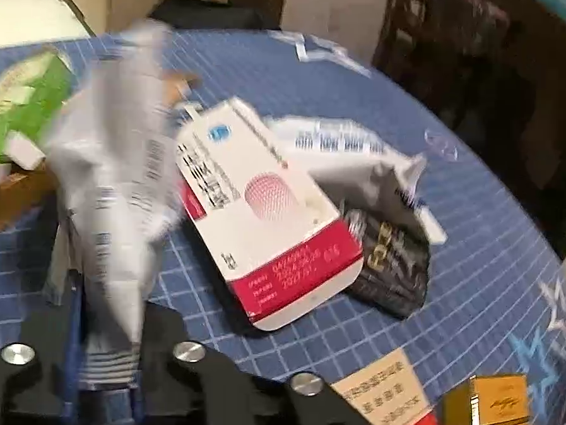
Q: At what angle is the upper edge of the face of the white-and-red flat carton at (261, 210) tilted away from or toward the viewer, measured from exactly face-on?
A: Away from the viewer by 32 deg.
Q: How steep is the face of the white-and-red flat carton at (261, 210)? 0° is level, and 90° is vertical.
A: 26 deg.
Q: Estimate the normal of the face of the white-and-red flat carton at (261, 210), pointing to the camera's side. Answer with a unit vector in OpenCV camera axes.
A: (-0.05, -0.52, -0.85)
